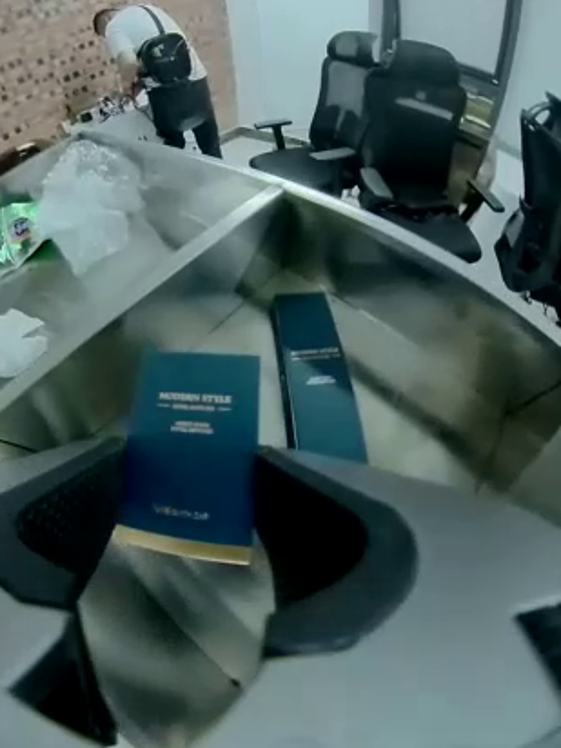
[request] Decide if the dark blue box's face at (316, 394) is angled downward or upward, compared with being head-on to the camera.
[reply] Up
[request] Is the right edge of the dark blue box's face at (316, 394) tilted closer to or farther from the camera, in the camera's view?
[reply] Farther
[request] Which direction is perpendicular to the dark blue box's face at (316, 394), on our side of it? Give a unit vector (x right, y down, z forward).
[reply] (0.09, -0.30, -0.95)
